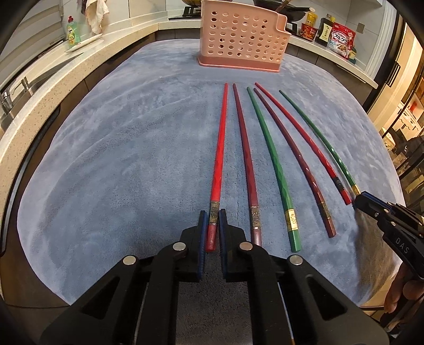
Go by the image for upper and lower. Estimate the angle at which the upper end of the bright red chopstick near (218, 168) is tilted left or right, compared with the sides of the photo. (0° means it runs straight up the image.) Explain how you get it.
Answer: Ends: upper (226, 83); lower (209, 252)
Result: 6 degrees right.
